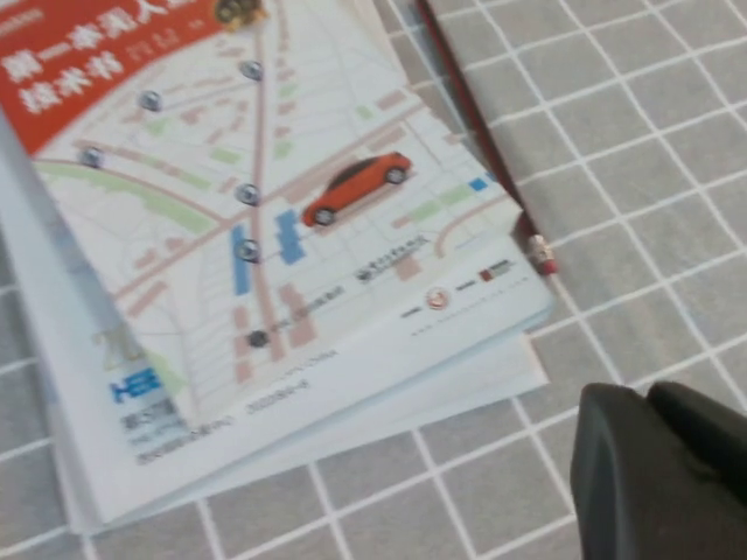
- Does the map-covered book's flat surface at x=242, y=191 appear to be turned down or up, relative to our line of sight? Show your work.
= Normal (right, down, forward): x=0.01, y=-0.42, z=-0.91
Result: Up
